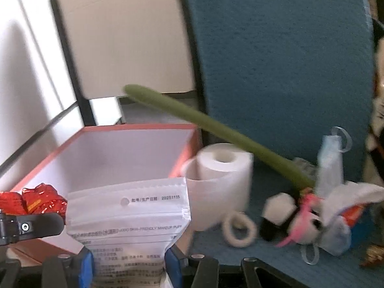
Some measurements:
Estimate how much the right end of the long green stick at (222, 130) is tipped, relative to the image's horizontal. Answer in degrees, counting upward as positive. -28
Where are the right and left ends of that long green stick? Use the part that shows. (313, 185) and (124, 86)
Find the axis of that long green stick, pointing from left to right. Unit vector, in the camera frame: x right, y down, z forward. [0.90, 0.44, -0.02]
